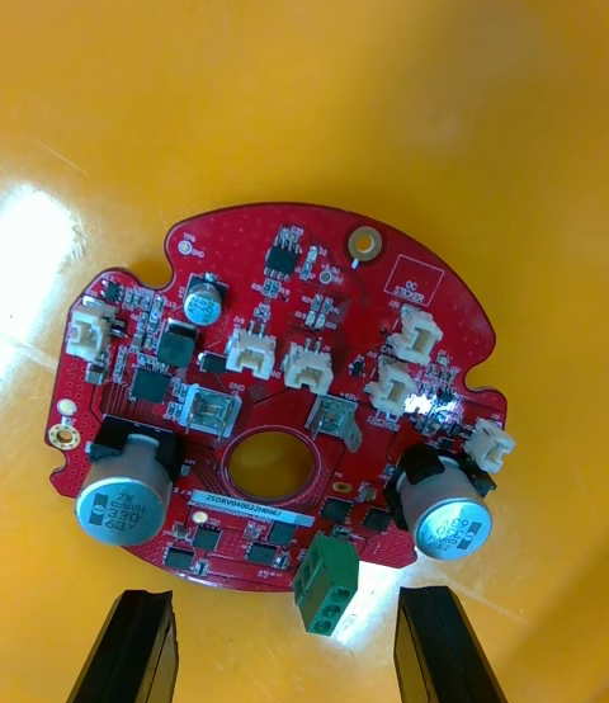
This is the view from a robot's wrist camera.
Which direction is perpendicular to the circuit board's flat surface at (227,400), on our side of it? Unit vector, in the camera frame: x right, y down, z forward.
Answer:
x=0.10, y=0.38, z=-0.92
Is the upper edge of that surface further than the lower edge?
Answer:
no
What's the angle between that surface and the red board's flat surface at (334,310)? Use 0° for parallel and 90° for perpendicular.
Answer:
1 degree
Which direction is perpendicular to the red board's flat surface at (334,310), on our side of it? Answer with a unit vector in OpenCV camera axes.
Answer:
x=0.10, y=0.37, z=-0.92
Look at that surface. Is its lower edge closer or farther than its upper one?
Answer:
farther
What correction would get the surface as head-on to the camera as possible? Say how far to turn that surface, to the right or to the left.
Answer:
turn it left by 9 degrees
